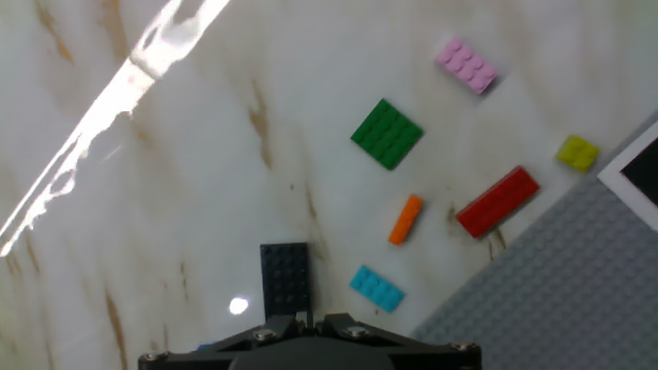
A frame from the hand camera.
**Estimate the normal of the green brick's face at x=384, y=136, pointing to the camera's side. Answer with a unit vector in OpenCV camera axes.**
[-0.13, 0.14, -0.98]

